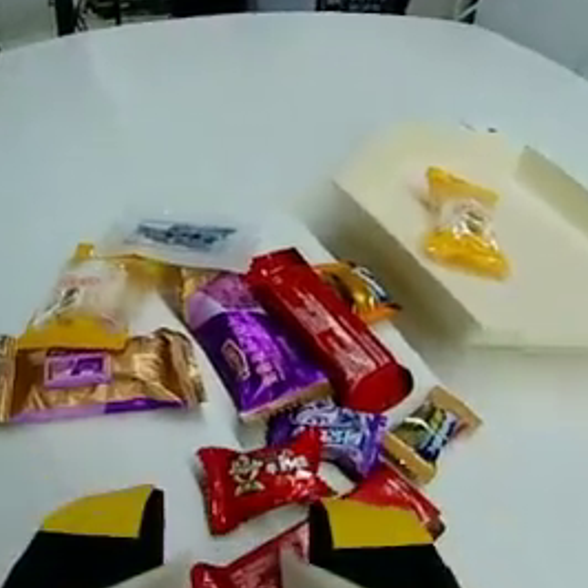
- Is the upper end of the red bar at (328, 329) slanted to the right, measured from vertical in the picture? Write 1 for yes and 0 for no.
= 0
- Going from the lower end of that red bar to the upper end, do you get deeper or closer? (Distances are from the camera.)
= Deeper.
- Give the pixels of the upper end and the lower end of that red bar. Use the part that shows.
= (263, 250) and (393, 408)
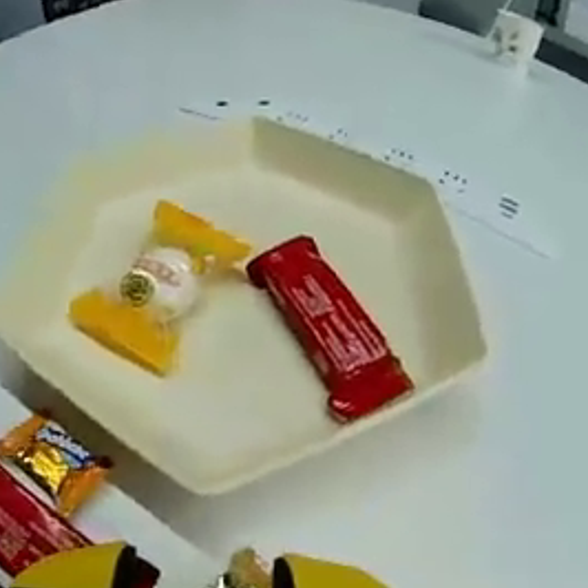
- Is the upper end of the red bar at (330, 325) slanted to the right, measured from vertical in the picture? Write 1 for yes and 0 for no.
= 0
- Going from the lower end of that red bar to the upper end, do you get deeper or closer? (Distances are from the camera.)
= Deeper.
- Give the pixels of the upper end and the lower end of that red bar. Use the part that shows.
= (275, 242) and (382, 410)
